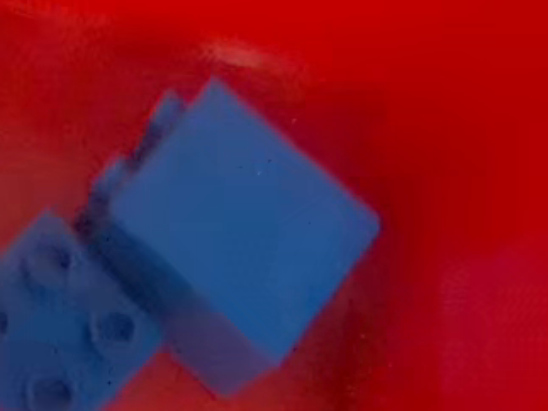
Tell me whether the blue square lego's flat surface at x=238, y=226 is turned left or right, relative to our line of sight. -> Right.
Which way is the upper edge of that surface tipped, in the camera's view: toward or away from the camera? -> Away.
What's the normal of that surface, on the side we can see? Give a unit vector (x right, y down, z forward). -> [0.32, -0.34, -0.88]
